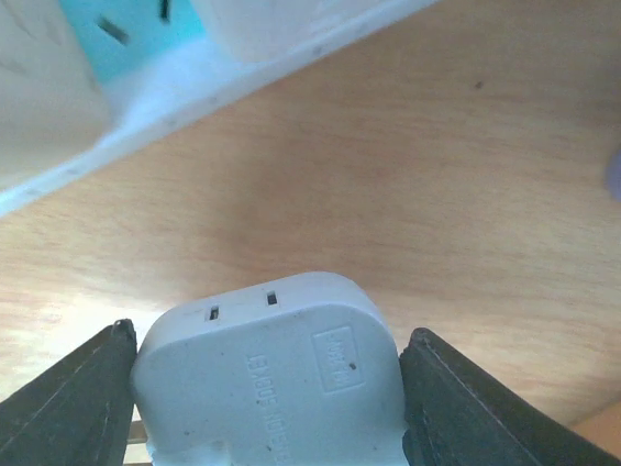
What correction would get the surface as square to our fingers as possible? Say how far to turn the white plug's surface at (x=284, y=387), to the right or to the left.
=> turn it to the left by 3°
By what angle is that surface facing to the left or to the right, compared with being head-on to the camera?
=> to the right by 5°
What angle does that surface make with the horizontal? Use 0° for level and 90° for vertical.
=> 4°
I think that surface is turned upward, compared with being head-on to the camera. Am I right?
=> no
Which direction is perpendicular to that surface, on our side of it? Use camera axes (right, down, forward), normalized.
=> [0.14, 0.14, -0.98]
